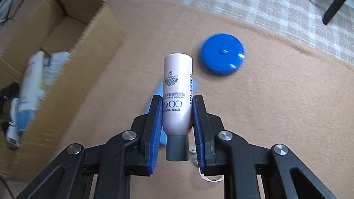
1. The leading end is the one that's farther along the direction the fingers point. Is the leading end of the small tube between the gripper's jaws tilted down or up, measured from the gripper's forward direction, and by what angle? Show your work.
Ends: upper (177, 53); lower (177, 161)
Axis, lower to upper (right, down, forward): x=0.00, y=-0.98, z=0.19
Fingers: x=0.00, y=-0.49, z=0.87
Result: 50 degrees up
